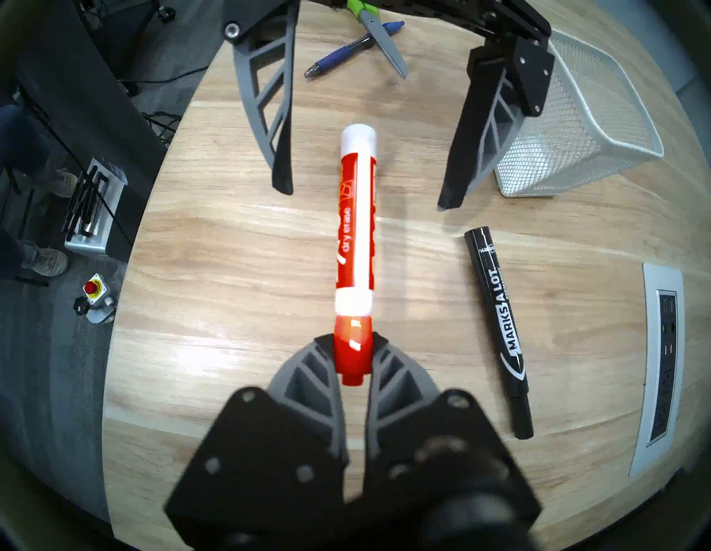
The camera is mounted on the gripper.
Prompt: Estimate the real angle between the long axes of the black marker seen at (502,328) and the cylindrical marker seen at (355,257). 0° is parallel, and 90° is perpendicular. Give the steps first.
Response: Ends: lower (524,439); upper (475,228)
Axis, upper to lower (right, down, forward): (0.21, 0.97, -0.12)
Other ends: upper (360,124); lower (351,385)
Other axis, lower to upper: (0.03, -0.98, 0.18)
Result: 15 degrees

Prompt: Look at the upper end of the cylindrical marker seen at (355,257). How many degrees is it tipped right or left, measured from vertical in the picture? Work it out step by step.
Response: Ends: upper (360,124); lower (351,385)
Result: 2 degrees right

